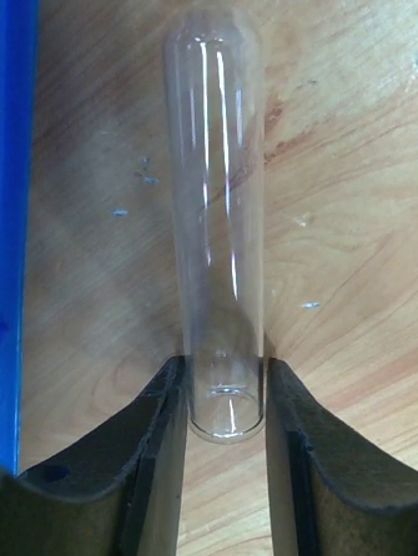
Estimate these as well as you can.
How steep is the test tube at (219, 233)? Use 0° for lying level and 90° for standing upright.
3°
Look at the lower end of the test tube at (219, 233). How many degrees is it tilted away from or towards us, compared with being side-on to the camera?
24° away from us
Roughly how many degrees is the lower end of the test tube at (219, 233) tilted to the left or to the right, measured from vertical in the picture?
2° to the right
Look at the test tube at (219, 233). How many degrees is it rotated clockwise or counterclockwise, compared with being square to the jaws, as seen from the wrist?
2° counterclockwise
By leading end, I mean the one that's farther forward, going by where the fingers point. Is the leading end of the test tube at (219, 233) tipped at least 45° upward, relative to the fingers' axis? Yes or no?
Yes
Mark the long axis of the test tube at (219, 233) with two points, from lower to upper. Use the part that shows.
(226, 442) and (211, 4)
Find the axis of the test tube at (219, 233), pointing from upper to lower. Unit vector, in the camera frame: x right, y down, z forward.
(0.04, 0.90, 0.43)
